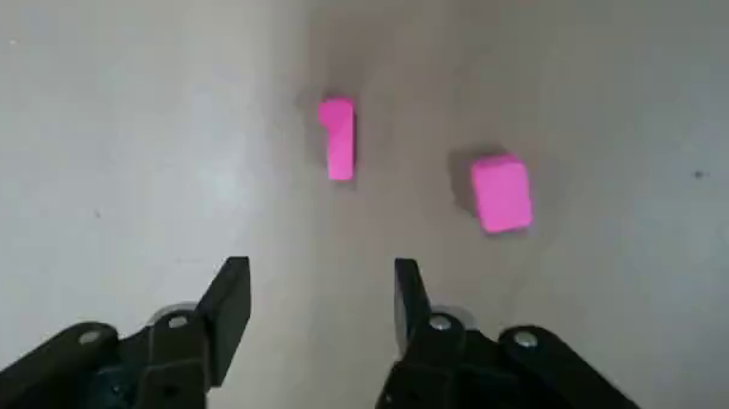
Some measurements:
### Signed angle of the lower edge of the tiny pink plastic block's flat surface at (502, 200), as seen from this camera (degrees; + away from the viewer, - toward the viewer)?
21

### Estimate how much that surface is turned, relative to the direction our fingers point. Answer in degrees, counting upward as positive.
-5

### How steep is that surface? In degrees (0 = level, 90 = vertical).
2 degrees

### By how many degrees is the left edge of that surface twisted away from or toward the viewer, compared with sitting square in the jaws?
away from the viewer by 3 degrees

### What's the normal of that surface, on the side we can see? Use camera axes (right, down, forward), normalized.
x=-0.03, y=0.37, z=-0.93

